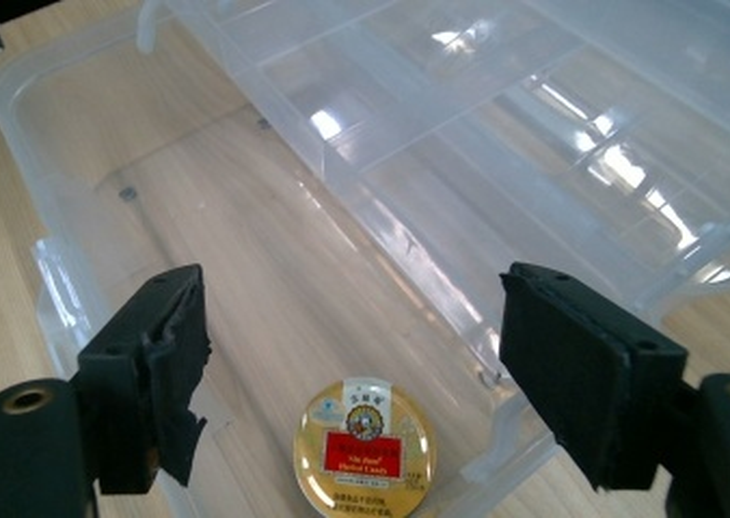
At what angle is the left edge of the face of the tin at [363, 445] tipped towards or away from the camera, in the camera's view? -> 1° towards
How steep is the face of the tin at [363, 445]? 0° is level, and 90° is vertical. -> 1°
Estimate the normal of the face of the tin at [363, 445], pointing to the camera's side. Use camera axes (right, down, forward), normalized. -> (0.01, -0.49, -0.87)
